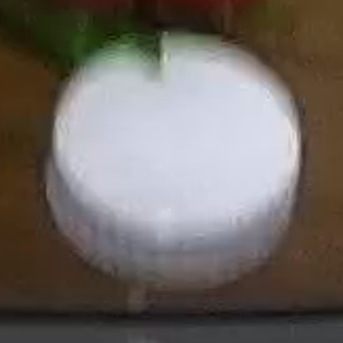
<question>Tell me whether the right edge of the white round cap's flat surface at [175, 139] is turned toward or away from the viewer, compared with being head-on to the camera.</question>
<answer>Away.</answer>
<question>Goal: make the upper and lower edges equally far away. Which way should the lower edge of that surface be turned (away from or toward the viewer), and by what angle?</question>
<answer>Turn it away from the viewer by 33 degrees.</answer>
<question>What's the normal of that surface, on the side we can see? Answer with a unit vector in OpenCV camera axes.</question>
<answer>x=0.13, y=-0.52, z=-0.84</answer>
